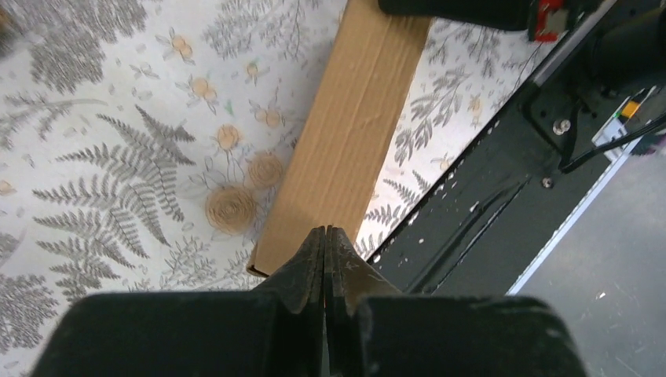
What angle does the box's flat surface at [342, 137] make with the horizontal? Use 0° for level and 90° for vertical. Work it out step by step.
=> Normal (right, down, forward): [0.10, 0.00, -0.99]
Up: [0.18, 0.01, -0.98]
Result: 4°
